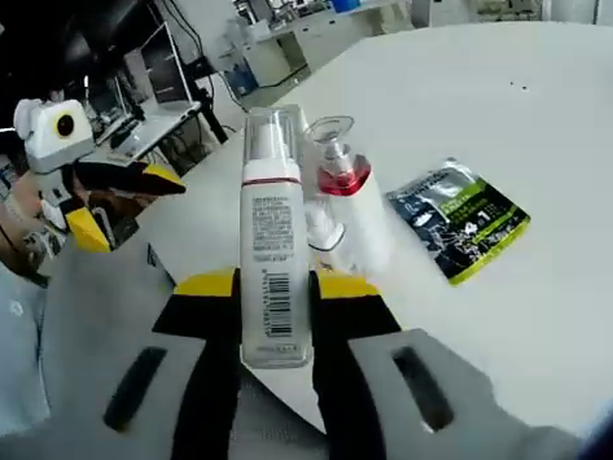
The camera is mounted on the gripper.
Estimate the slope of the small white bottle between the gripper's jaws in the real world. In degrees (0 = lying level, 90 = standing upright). 29°
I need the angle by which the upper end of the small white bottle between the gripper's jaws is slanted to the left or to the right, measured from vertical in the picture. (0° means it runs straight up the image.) 2° left
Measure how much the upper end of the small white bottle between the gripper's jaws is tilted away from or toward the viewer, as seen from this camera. 15° away
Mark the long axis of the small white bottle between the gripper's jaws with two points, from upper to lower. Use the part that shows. (270,109) and (278,367)
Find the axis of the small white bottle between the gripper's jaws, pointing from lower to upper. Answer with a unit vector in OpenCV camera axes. x=-0.07, y=-0.97, z=0.23
